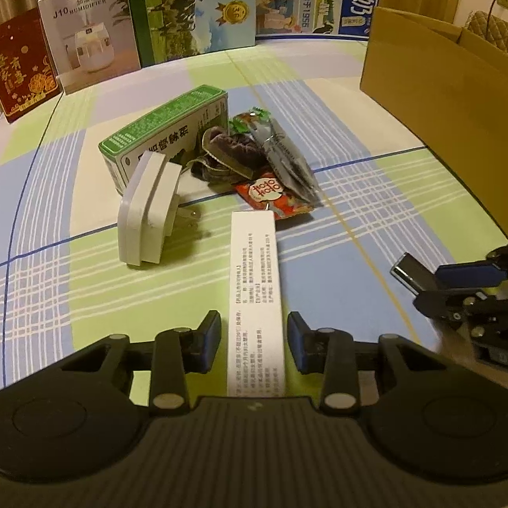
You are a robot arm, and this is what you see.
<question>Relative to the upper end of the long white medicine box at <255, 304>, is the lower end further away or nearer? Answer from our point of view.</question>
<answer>Nearer.</answer>
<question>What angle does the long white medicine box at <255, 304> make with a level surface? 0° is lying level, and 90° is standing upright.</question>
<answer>3 degrees.</answer>
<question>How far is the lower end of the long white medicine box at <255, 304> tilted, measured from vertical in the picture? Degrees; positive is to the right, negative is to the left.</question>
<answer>2</answer>
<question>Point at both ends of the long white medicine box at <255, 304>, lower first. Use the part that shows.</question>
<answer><258, 397> and <252, 210></answer>
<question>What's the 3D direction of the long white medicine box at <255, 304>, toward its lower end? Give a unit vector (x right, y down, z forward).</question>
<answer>(0.03, 0.83, -0.56)</answer>
